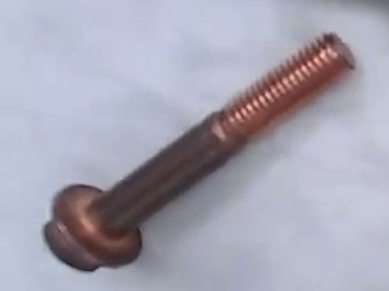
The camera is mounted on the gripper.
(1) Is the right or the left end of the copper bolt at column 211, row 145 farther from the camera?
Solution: Left
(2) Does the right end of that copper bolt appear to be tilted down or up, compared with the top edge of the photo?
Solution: Up
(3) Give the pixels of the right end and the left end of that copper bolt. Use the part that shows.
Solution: column 346, row 46 and column 57, row 257
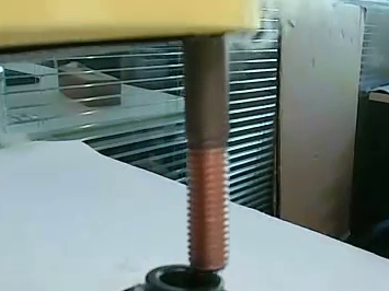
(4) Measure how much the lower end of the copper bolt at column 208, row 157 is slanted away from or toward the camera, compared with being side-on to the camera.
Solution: Away by 8°
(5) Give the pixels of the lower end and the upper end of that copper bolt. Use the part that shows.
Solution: column 209, row 270 and column 207, row 35
